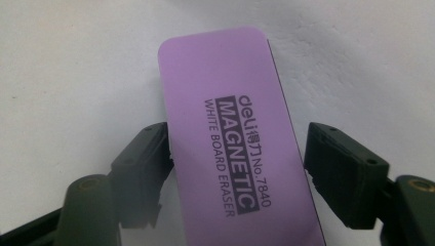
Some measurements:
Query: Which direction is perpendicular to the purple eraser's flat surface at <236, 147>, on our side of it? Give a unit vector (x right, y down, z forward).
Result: x=0.03, y=-0.23, z=-0.97
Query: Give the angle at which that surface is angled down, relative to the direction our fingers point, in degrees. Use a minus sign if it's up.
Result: -31
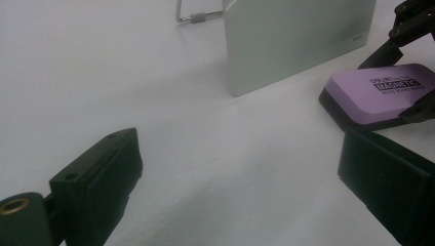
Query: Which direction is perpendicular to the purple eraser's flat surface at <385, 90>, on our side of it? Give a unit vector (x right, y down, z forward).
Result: x=0.09, y=-0.64, z=-0.76
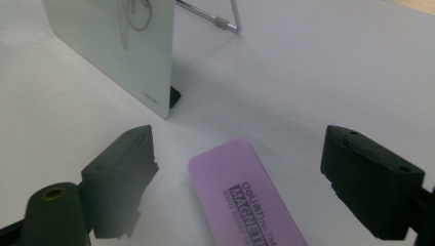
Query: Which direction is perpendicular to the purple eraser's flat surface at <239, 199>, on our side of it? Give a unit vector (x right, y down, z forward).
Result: x=-0.06, y=-0.48, z=-0.88
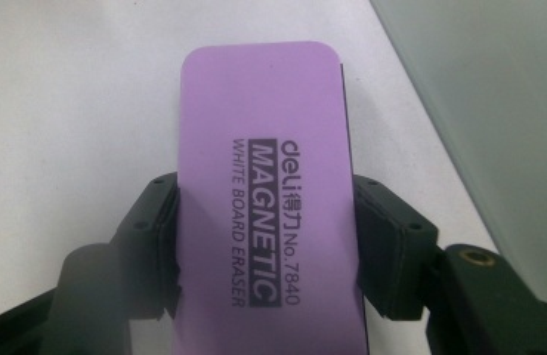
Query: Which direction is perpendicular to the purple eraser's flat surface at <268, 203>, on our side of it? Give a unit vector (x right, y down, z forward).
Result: x=0.04, y=-0.25, z=-0.97
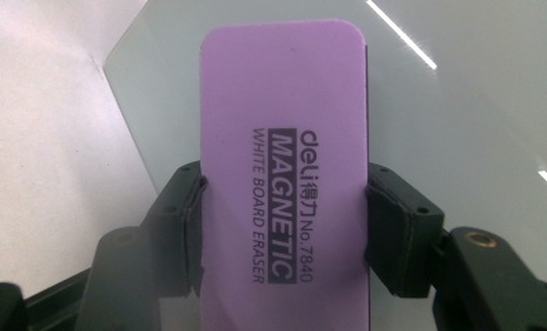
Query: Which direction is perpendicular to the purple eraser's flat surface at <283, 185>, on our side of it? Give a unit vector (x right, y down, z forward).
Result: x=-0.07, y=0.00, z=-1.00
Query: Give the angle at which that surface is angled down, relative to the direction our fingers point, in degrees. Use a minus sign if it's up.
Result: -17
